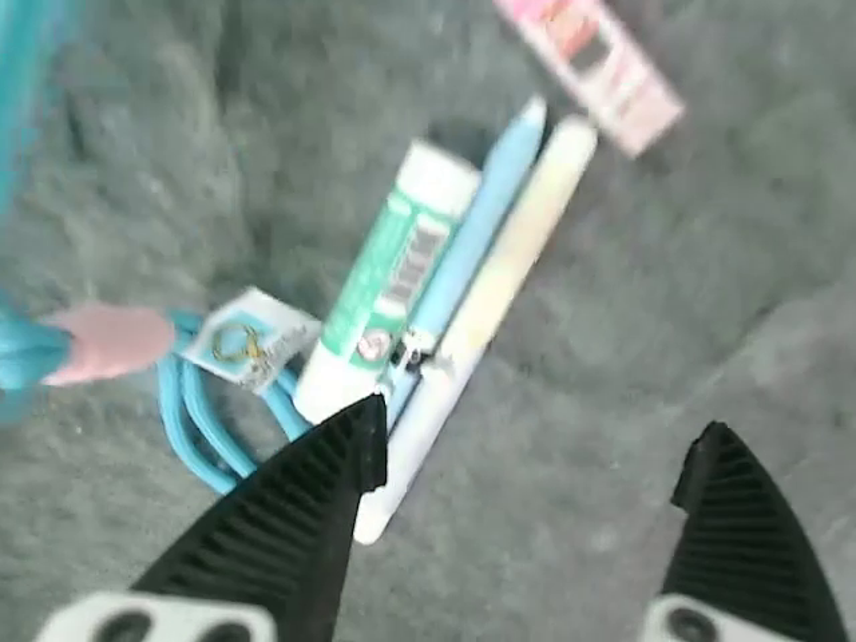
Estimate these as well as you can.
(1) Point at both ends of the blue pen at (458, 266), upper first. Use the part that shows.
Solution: (543, 99) and (378, 422)
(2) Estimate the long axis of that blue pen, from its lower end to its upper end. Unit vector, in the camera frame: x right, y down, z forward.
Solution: [0.44, -0.86, -0.27]
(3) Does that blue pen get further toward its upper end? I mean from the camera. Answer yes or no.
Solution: no
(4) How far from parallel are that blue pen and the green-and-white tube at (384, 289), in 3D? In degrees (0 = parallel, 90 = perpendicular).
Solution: 3°
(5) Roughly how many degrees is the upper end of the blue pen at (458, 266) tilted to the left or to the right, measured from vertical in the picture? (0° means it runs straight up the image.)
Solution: 27° to the right
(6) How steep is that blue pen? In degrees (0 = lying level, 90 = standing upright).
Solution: 4°
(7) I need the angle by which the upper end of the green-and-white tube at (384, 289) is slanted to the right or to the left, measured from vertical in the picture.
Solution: 26° to the right
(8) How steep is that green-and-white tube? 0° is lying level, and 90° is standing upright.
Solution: 7°
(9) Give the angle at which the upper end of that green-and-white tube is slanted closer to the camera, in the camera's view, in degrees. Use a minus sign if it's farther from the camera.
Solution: 12
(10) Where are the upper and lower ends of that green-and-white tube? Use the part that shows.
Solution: (452, 153) and (316, 425)
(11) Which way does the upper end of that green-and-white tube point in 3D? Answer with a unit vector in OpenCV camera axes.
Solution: [0.45, -0.87, -0.22]
